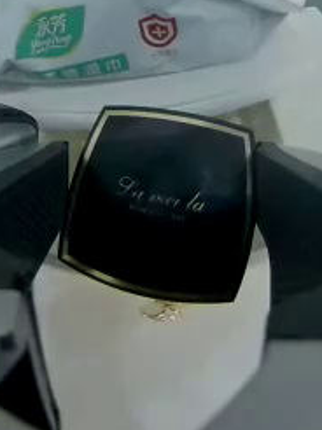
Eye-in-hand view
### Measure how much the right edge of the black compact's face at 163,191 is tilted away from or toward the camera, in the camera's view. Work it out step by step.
Normal (right, down, forward): [-0.04, 0.12, -0.99]
Result: Toward the camera by 2 deg.

